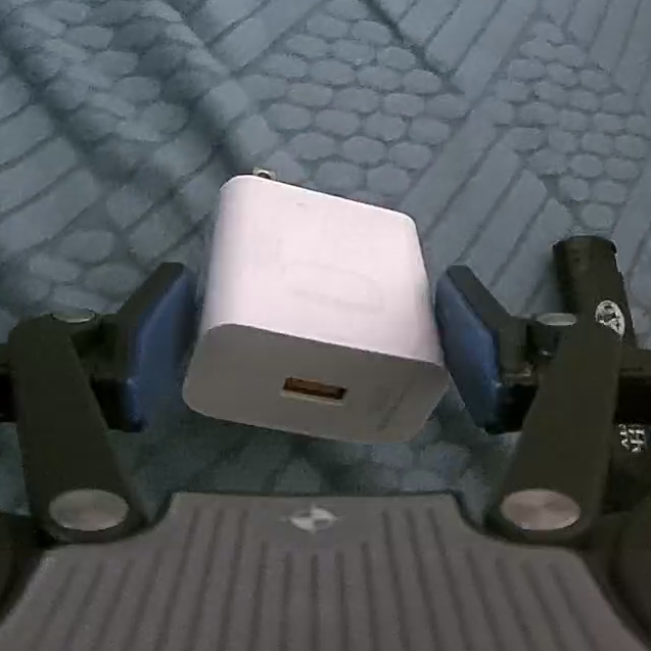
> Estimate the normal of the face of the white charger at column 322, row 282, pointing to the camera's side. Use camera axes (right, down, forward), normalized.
[0.29, -0.63, -0.71]
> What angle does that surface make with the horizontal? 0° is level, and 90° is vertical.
25°
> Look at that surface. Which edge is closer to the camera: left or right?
left
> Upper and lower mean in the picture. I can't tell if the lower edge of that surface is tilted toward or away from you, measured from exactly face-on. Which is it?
toward
